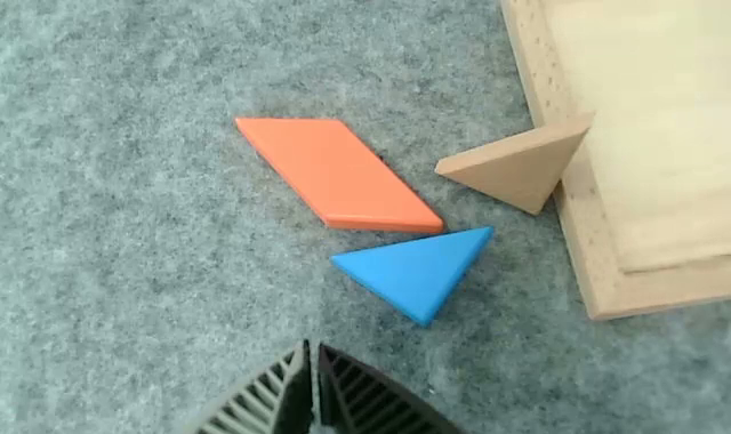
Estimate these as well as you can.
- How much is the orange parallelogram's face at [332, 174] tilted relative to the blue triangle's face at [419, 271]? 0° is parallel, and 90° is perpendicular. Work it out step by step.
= Normal (right, down, forward): [-0.06, -0.38, -0.92]
Other normal: [-0.07, -0.38, -0.92]
Result: 1°
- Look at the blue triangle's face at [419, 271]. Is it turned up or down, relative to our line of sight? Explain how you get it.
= Normal (right, down, forward): [-0.07, -0.38, -0.92]
Result: up
